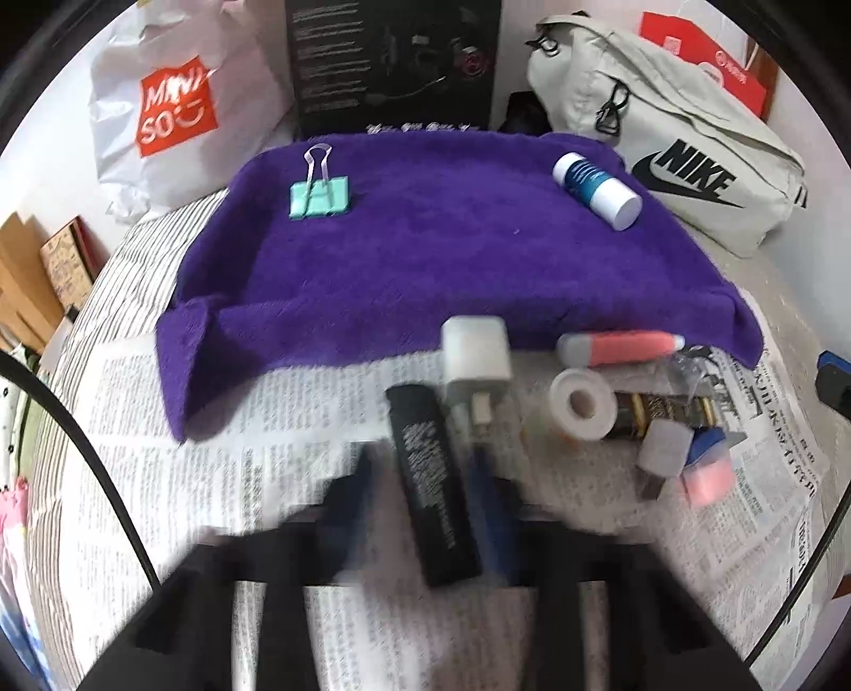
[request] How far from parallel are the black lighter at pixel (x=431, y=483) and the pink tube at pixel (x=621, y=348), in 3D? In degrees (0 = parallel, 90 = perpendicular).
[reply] 85°
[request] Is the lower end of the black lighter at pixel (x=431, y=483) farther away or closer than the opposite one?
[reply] closer
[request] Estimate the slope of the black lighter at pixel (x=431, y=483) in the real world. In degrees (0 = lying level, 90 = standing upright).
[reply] 5°
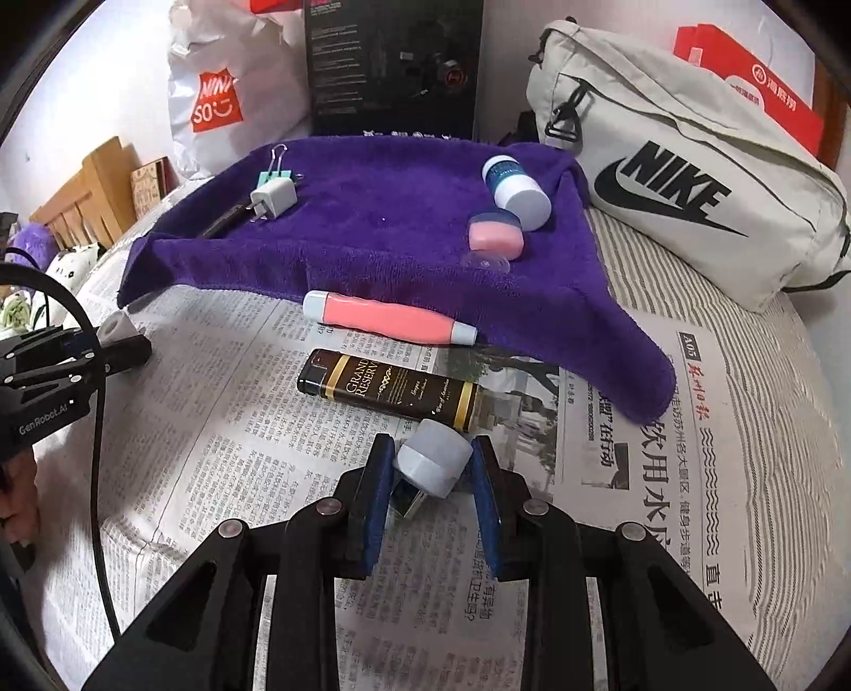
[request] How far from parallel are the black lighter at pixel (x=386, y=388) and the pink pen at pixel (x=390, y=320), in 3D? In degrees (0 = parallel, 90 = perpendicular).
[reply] 1°
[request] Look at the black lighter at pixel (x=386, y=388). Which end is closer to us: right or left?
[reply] the right end
